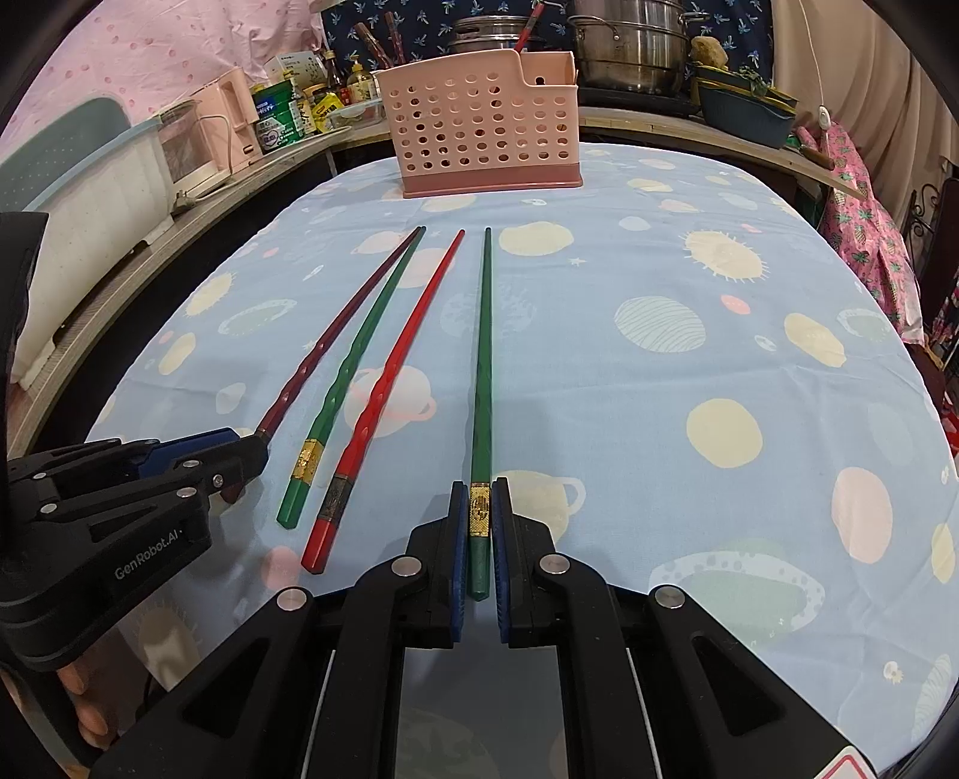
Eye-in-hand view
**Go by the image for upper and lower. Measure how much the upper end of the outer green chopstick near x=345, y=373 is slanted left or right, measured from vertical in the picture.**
Right by 25 deg.

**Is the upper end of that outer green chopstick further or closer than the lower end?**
Further.

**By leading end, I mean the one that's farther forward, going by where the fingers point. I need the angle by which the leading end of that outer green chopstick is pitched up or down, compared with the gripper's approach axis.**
Up by 37 deg.

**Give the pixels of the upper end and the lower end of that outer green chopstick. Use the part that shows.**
x=424, y=226 and x=284, y=528

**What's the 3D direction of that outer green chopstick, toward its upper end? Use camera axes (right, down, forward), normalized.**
[0.13, -0.76, 0.64]

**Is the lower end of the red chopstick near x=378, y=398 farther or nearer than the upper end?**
Nearer.

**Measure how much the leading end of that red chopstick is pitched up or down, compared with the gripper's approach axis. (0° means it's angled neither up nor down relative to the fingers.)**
Up by 38 deg.

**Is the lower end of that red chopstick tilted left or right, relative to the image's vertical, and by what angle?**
Left by 24 deg.

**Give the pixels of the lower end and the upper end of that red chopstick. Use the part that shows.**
x=310, y=572 and x=462, y=230

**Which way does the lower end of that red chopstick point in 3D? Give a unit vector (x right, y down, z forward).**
[-0.20, 0.76, -0.62]

